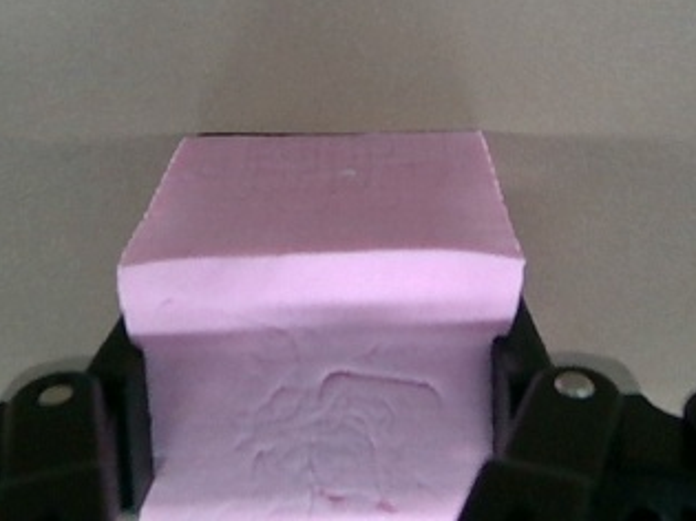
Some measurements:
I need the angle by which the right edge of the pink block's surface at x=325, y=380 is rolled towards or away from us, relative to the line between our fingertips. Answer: 3° away
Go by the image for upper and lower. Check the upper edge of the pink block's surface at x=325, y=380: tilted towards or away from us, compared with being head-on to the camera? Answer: towards
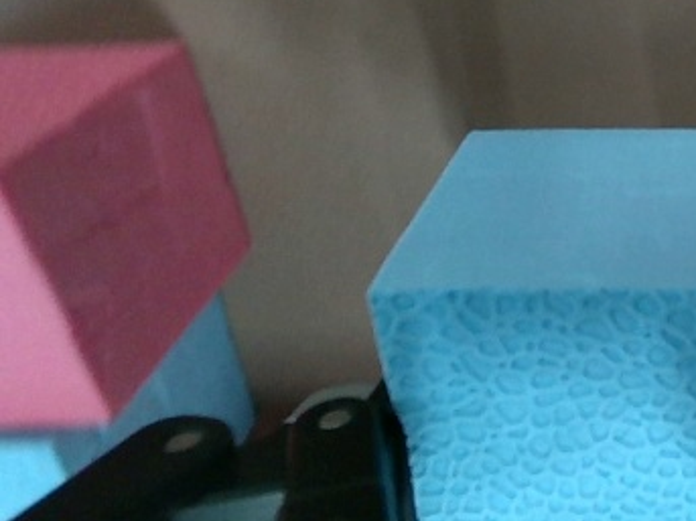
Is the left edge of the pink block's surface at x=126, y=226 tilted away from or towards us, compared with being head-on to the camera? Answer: towards
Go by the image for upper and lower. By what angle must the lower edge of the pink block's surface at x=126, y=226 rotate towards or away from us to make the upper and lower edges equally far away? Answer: turn it 1° away from us
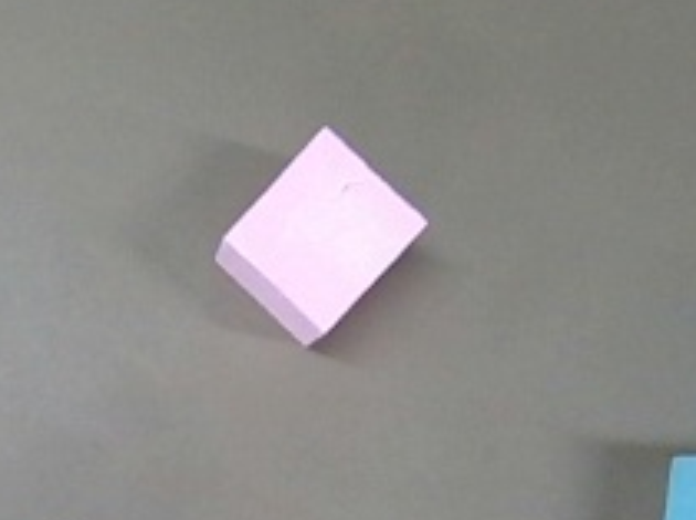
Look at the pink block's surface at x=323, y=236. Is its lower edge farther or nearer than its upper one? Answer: nearer
